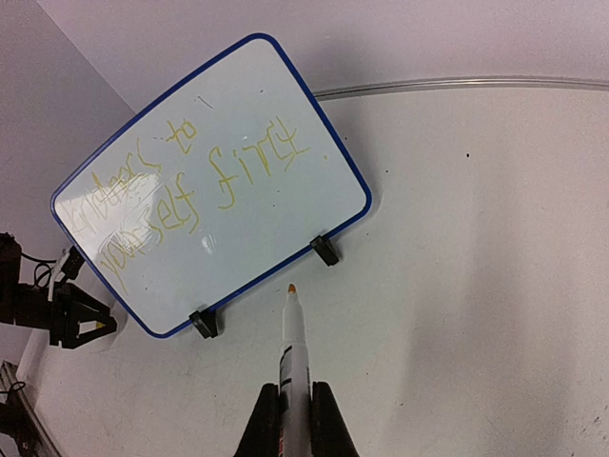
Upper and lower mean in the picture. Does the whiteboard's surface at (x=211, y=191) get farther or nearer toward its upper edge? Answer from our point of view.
Nearer.
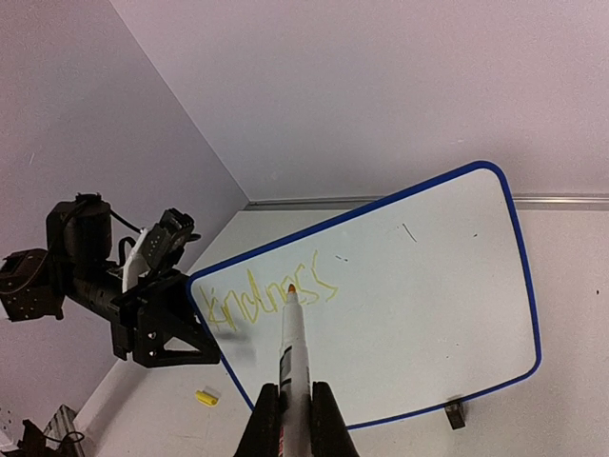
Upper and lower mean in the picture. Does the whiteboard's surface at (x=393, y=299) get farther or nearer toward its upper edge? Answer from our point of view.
Nearer.
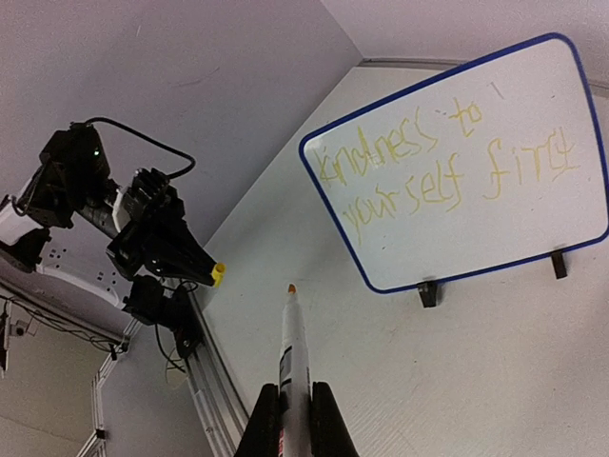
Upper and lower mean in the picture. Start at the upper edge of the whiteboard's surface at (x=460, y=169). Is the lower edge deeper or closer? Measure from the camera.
Deeper.
